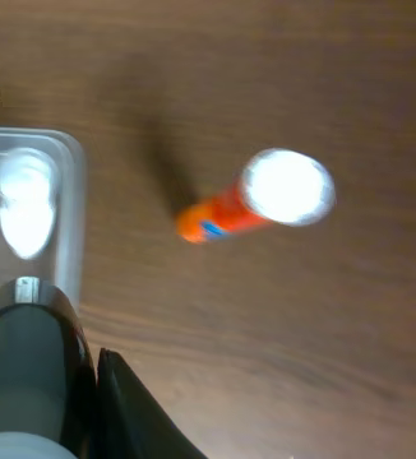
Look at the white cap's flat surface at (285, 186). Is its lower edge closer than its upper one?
Yes
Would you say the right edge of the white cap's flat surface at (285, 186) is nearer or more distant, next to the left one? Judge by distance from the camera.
More distant
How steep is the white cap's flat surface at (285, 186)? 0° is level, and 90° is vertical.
2 degrees
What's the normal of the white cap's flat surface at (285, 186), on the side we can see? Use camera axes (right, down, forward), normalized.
(0.36, -0.12, -0.92)
